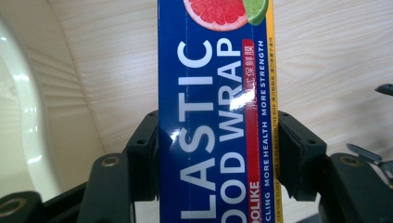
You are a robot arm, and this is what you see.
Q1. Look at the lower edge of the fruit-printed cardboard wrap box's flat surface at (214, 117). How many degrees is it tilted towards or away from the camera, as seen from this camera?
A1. 3 degrees towards the camera.

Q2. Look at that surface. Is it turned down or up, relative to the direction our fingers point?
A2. Up.

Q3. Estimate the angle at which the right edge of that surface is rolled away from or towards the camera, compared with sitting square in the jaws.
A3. 3 degrees away from the camera.

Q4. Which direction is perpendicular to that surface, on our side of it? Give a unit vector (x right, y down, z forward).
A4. (0.05, -0.08, -1.00)

